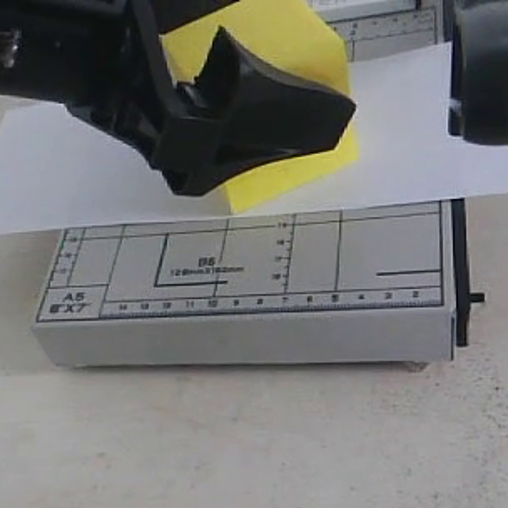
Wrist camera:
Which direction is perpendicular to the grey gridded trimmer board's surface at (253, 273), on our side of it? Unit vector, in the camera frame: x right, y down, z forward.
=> [-0.19, -0.69, -0.70]
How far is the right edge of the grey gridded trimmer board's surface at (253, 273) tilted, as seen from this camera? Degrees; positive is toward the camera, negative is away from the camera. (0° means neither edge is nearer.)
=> 15
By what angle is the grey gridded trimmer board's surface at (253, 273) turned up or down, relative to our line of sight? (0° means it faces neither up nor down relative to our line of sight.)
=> 43 degrees up
